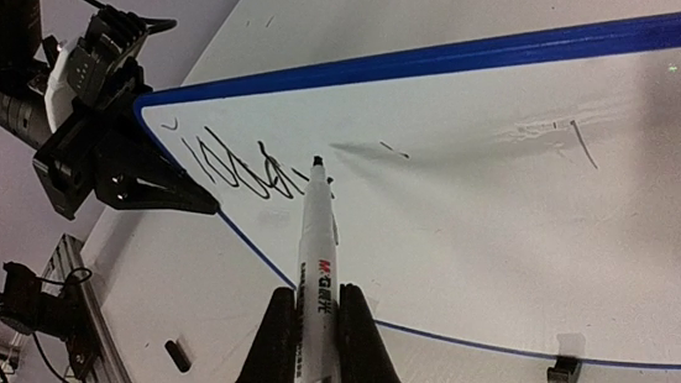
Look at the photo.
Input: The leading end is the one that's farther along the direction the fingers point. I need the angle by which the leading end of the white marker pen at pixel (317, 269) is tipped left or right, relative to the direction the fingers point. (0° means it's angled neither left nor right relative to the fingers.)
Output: 1 deg right
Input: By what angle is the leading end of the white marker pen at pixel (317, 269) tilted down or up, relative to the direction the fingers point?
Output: 3 deg down
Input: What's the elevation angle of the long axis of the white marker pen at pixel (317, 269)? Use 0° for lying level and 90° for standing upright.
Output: 19 deg
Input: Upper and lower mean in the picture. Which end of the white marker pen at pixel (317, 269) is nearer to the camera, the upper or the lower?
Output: the lower end
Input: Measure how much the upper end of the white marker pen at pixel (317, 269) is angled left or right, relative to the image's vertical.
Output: 1 deg right
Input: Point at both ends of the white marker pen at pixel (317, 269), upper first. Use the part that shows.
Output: (319, 157) and (316, 382)
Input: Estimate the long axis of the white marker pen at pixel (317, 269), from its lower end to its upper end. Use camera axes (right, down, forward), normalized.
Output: (-0.04, -0.60, 0.80)
